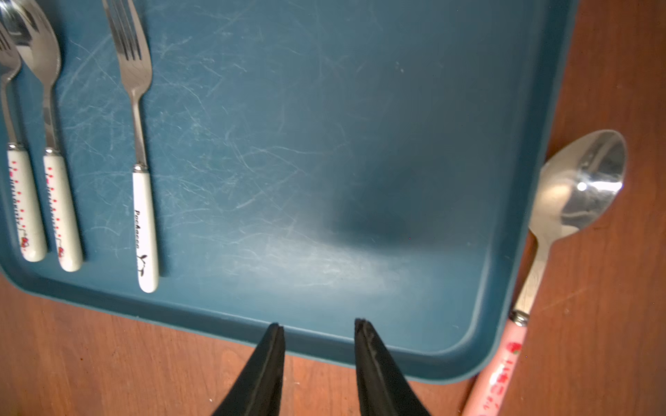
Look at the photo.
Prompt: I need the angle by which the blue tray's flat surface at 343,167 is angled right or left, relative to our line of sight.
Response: 4° left

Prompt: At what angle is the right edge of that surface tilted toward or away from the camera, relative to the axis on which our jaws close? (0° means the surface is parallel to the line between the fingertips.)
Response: 9° toward

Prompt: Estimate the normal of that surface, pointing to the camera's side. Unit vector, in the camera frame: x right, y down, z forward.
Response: [-0.12, 0.18, -0.98]

